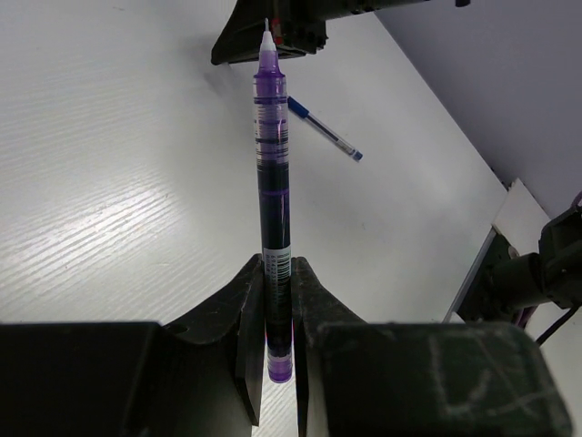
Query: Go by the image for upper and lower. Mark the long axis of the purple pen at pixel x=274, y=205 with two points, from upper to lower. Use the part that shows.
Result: x=269, y=19 and x=280, y=382
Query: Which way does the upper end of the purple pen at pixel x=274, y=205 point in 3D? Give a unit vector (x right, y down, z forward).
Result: [-0.01, -0.93, -0.36]
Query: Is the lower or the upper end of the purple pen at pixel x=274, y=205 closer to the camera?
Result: upper
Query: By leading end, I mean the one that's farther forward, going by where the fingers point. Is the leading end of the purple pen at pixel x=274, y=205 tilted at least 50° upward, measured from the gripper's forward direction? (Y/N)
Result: Y
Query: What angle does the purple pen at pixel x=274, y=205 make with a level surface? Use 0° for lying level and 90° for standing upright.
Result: 40°
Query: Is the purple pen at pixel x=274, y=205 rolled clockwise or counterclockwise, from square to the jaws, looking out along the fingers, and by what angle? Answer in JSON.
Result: {"direction": "none", "degrees": 0}
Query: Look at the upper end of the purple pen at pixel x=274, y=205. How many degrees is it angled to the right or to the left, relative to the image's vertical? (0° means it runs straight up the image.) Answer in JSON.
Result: {"direction": "left", "degrees": 2}
